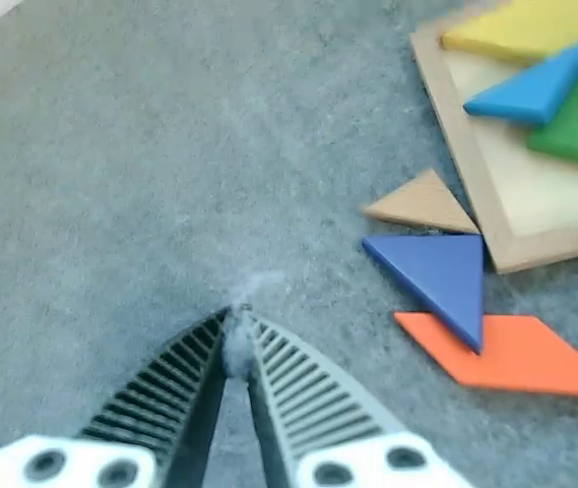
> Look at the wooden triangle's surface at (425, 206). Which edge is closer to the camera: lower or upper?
the lower edge
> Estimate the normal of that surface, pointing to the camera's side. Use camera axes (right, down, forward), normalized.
x=-0.38, y=-0.28, z=-0.88
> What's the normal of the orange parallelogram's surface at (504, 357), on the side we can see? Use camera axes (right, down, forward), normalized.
x=-0.37, y=-0.34, z=-0.86
